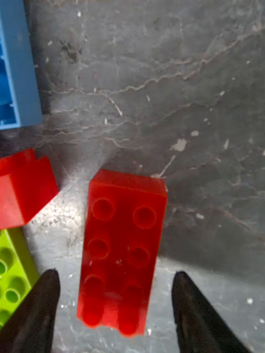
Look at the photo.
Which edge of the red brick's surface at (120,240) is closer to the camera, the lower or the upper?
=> the upper edge
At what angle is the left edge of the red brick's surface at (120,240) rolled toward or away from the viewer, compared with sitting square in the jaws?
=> away from the viewer by 5°
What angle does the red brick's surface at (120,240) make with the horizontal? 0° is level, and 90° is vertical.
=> 7°
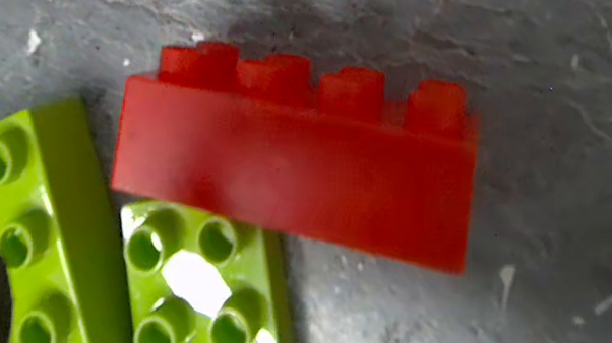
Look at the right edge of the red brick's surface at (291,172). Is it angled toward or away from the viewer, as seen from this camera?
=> toward the viewer
